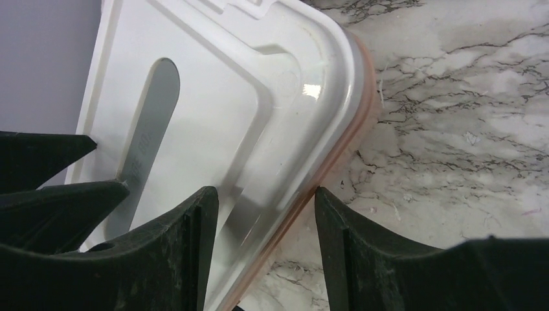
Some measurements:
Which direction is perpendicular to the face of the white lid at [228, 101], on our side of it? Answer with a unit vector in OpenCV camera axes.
x=-0.59, y=0.06, z=-0.80
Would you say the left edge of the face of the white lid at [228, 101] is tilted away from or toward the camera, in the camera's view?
Away.
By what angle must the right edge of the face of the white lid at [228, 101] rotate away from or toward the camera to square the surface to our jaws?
Turn it 35° away from the camera.
